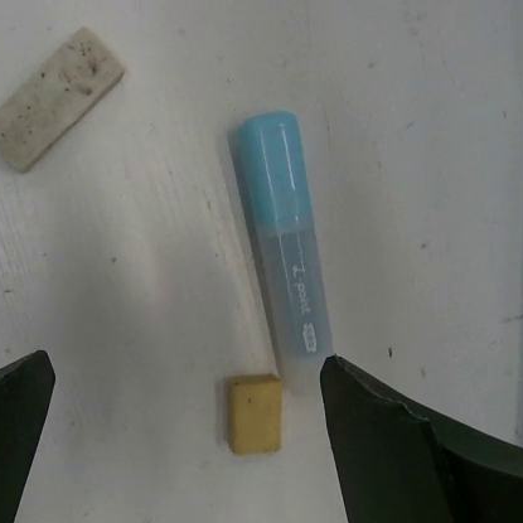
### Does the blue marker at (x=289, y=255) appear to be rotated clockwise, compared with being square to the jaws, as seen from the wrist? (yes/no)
no

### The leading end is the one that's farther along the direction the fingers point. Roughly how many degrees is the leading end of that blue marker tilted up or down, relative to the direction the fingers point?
up by 59°

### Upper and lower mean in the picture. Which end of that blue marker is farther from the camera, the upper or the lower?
the lower end

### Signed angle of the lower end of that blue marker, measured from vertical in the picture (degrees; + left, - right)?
-10

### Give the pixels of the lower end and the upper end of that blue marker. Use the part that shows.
(x=313, y=390) and (x=265, y=114)

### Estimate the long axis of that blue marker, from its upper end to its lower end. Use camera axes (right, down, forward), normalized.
[0.19, 0.95, 0.27]

